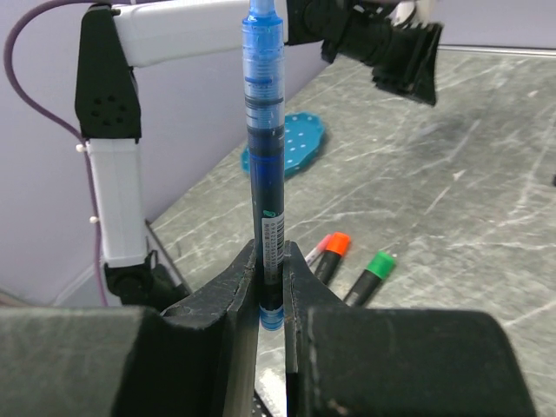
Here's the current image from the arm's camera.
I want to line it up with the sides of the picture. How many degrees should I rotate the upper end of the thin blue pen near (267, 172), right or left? turn it right by 2 deg
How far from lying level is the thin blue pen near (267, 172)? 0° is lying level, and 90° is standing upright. 62 deg
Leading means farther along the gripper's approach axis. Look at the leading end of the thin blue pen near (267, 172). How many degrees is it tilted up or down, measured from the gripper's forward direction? up by 75 deg
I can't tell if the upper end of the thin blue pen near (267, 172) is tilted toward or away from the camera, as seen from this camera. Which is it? toward
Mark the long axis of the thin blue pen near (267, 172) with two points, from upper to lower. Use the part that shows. (262, 0) and (272, 329)
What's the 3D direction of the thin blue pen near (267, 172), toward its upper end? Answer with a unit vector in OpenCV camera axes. (-0.01, -0.81, -0.58)
